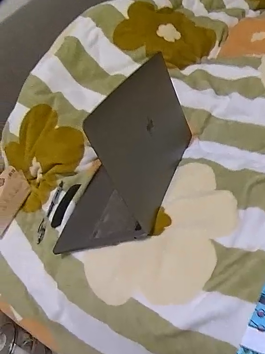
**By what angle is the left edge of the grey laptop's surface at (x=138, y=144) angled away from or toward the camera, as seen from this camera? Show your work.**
Normal (right, down, forward): [0.81, -0.22, -0.54]
Result: 58 degrees toward

